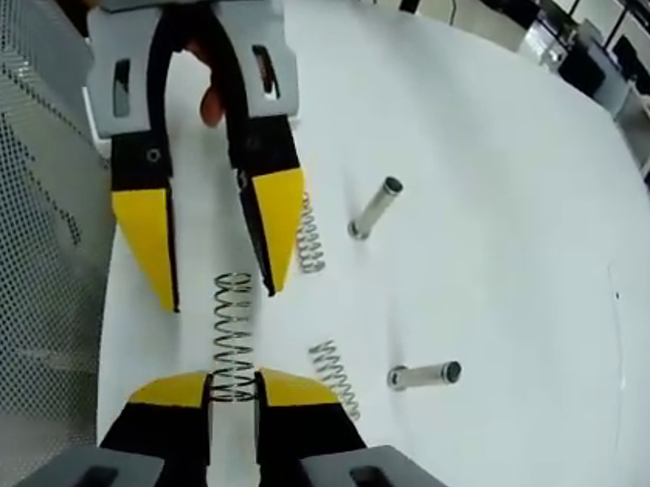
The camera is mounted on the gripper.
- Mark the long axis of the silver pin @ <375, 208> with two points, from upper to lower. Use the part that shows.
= <398, 179> and <353, 236>
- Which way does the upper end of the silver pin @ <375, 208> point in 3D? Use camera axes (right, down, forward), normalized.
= [0.27, -0.38, -0.89]
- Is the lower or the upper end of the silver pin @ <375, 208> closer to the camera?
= The upper end.
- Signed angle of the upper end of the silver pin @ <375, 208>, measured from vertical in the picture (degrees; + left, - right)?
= -38
